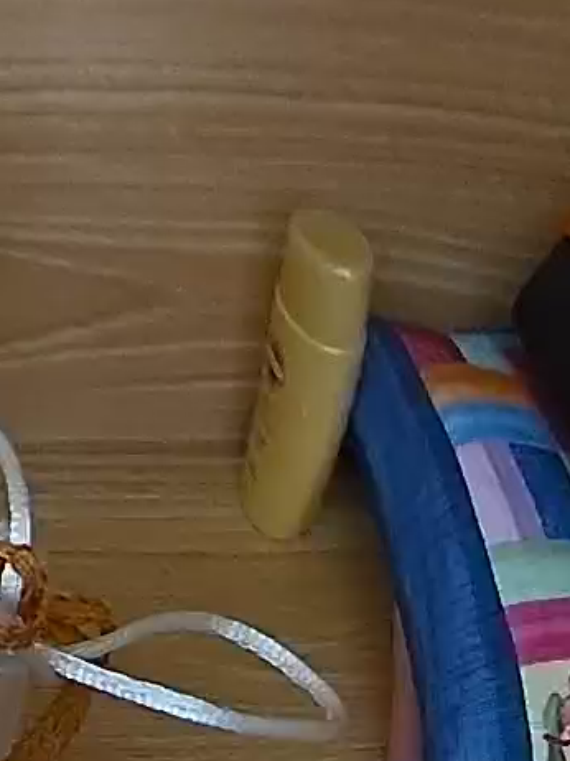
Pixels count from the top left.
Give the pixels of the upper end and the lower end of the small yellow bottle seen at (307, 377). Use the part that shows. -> (333, 212) and (270, 540)
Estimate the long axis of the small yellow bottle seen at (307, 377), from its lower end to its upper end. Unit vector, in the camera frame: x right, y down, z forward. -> (0.16, -0.83, -0.54)
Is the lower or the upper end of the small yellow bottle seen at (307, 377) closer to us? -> upper
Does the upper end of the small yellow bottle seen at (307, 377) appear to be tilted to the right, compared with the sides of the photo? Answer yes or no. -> yes
